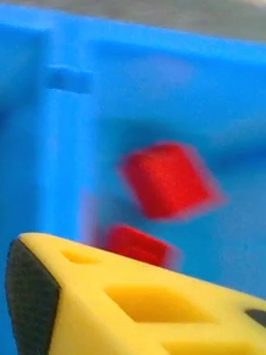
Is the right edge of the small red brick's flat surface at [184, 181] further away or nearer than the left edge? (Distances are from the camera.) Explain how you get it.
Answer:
Normal (right, down, forward): (0.44, -0.17, -0.88)
Result: Further away
